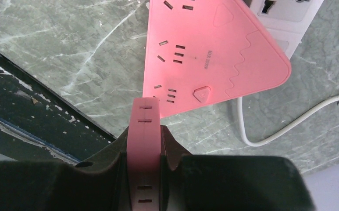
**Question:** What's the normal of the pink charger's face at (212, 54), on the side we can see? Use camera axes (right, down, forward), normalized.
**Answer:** (-0.18, 0.57, -0.80)

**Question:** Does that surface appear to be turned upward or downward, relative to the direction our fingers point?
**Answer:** Up

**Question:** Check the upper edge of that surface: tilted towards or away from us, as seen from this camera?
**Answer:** Towards

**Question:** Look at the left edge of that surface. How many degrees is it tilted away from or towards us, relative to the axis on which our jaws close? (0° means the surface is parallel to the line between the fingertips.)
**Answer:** Away by 13°

